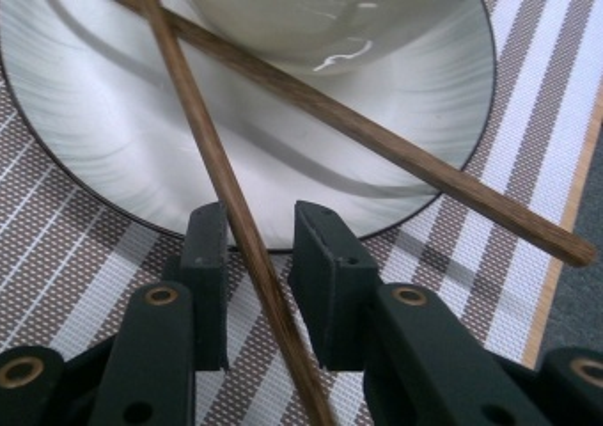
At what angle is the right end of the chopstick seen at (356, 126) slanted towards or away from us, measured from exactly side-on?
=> Away by 4°
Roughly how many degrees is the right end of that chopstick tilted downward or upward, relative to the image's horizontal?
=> Down by 30°
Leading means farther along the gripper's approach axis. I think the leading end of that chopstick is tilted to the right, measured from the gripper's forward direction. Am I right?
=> No
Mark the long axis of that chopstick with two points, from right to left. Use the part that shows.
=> (591, 261) and (163, 16)
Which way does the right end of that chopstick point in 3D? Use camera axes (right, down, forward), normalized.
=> x=0.85, y=0.53, z=0.05
